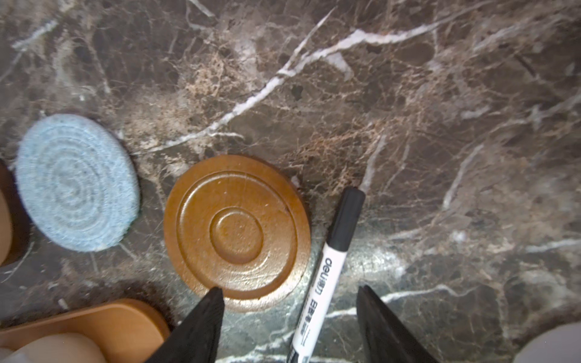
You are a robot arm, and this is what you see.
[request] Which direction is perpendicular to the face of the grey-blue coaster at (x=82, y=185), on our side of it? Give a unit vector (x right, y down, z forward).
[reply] [-0.13, 0.17, -0.98]
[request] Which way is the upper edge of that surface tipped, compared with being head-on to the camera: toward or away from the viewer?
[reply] toward
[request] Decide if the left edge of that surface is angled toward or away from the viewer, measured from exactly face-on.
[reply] away
